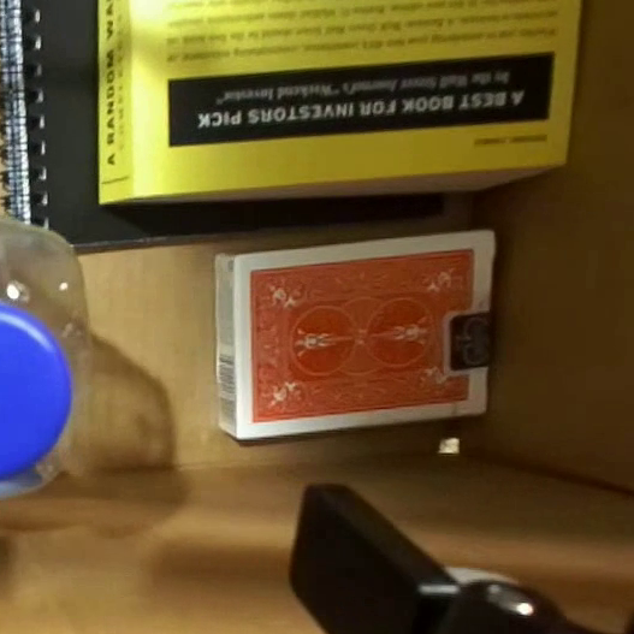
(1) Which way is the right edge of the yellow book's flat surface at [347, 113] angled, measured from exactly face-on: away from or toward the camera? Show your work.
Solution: Normal (right, down, forward): x=0.45, y=0.06, z=-0.89
Result: away
